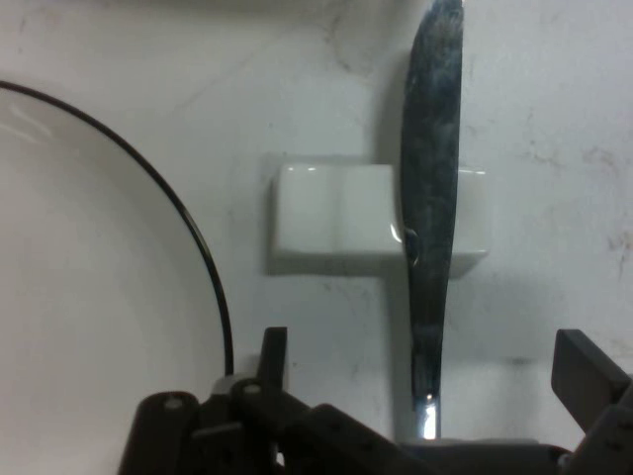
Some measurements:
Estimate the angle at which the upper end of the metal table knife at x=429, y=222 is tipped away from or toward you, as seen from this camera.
0 degrees.
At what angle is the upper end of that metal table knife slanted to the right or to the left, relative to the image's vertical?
Right by 2 degrees.
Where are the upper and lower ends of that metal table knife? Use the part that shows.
x=437, y=0 and x=424, y=438
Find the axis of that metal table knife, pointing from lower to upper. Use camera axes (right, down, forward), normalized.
[0.02, -1.00, -0.03]
